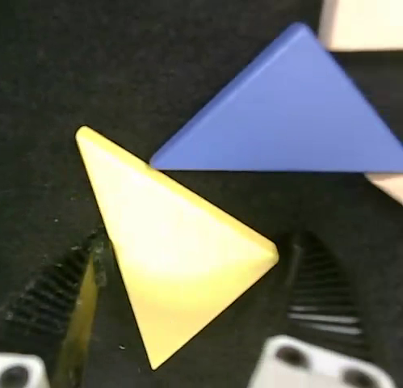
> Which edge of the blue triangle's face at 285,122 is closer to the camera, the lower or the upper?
The upper edge.
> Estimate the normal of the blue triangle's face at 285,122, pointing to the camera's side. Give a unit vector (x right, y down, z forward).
(0.03, 0.50, -0.86)
